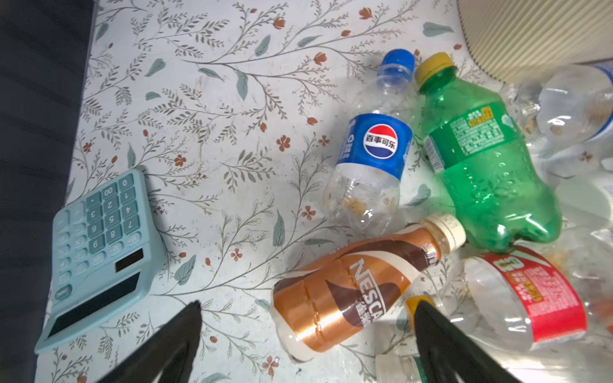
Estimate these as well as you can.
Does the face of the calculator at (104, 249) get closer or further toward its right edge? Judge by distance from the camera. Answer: closer
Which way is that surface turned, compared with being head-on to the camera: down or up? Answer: up
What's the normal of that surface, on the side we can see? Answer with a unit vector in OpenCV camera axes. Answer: (-0.18, -0.30, -0.94)
